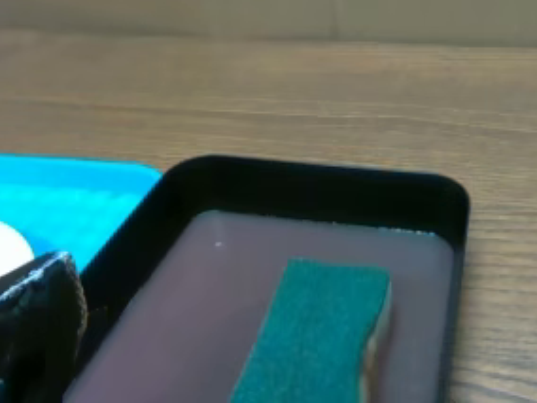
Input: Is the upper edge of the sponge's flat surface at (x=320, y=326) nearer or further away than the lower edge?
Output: further away
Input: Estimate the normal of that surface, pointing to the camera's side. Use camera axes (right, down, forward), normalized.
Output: (-0.12, -0.80, -0.59)
